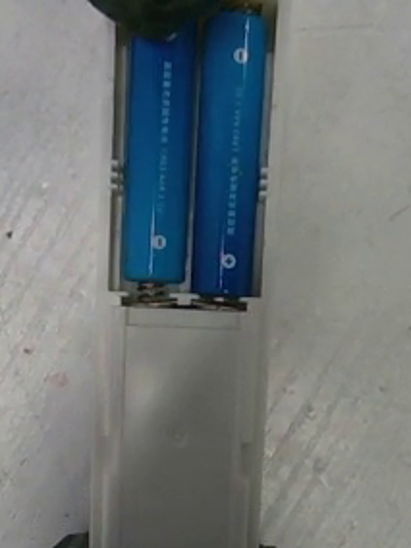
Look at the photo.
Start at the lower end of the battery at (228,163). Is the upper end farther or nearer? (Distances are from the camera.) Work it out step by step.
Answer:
Ends: upper (235,11); lower (221,297)
Axis, lower to upper (right, down, forward): x=0.05, y=-0.99, z=0.11
Result: farther
